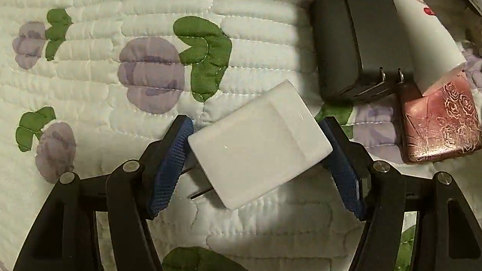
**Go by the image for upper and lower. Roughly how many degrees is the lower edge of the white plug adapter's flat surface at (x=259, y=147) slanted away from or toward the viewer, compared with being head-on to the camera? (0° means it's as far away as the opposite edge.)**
toward the viewer by 2°

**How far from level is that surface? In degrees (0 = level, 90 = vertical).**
6°

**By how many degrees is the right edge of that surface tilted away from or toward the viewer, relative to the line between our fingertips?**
toward the viewer by 3°

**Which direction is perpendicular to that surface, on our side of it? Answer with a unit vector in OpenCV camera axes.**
[-0.09, -0.08, -0.99]

